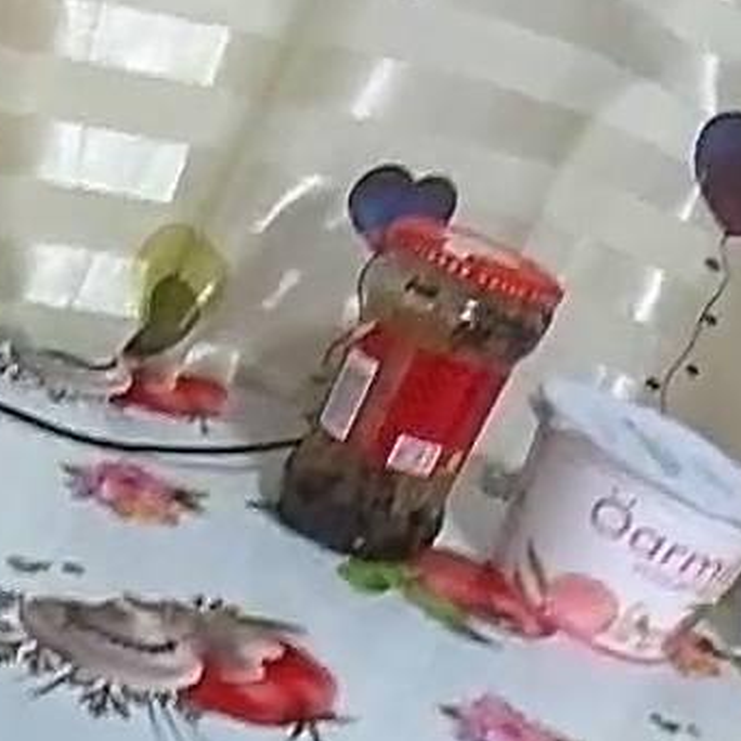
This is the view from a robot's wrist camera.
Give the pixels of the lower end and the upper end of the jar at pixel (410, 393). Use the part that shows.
(344, 554) and (477, 235)

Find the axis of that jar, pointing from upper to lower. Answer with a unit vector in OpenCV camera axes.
(-0.34, 0.90, 0.27)

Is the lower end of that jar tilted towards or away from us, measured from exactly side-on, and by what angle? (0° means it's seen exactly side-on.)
Away from us by 16 degrees

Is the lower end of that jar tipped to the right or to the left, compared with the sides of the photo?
To the left

